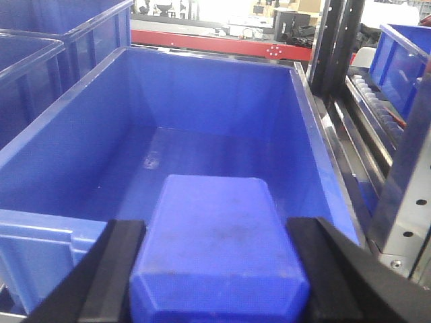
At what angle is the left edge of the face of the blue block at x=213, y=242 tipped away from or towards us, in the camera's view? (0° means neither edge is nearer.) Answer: towards by 4 degrees
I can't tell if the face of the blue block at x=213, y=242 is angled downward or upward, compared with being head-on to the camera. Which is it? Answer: up
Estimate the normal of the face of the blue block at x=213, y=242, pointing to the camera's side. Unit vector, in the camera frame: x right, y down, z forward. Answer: x=0.05, y=-0.91, z=-0.41
